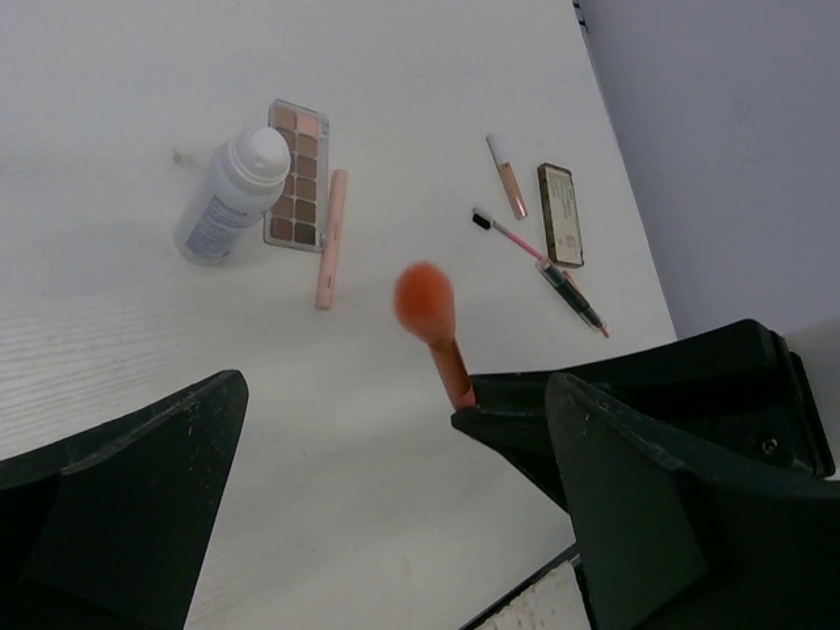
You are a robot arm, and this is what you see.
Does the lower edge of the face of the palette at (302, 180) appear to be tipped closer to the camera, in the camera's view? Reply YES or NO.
YES
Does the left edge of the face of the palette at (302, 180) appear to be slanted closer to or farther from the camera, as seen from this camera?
closer
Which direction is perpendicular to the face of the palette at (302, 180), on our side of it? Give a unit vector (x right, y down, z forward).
(0.59, -0.22, -0.78)
